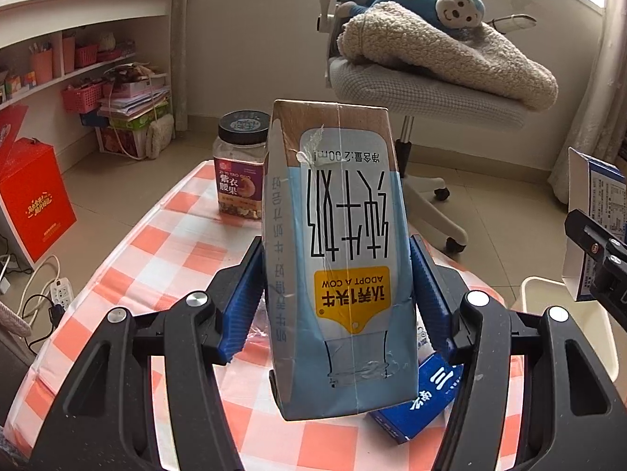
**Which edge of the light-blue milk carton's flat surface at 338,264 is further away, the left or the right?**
The right edge

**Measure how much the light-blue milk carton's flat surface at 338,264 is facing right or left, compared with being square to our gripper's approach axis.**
Right by 16°

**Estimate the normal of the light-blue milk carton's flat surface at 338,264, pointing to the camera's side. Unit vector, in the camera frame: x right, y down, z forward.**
x=0.16, y=-0.13, z=-0.98

